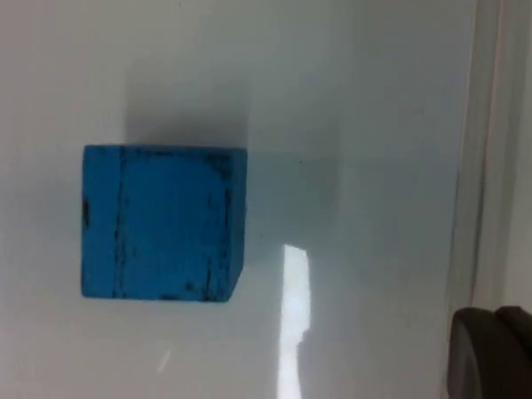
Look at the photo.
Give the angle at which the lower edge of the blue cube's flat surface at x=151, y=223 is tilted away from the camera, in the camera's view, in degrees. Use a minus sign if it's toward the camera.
6

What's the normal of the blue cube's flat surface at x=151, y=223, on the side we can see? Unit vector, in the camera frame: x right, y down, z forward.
x=-0.06, y=0.06, z=-1.00

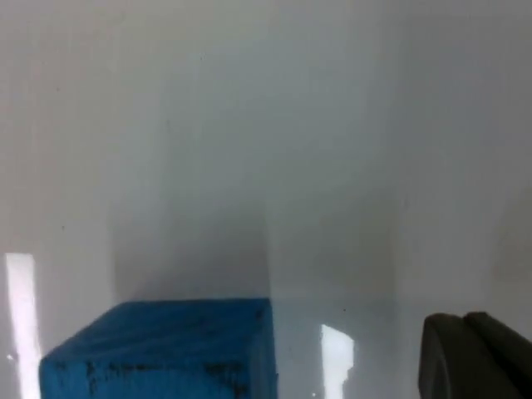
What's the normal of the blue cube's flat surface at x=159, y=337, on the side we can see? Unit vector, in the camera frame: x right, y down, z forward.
x=-0.05, y=-1.00, z=-0.07

